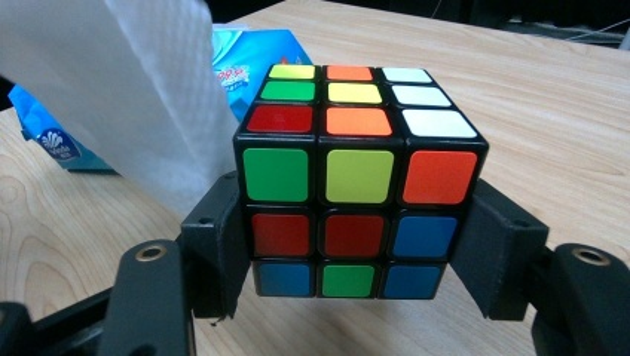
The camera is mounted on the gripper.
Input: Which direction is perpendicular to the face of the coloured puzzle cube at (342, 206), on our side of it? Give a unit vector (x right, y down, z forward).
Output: [-0.01, 0.51, -0.86]
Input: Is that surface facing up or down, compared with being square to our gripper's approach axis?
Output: Down
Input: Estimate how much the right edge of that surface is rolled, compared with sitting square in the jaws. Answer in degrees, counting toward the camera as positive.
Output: 1
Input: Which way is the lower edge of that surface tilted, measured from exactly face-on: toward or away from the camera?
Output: Away
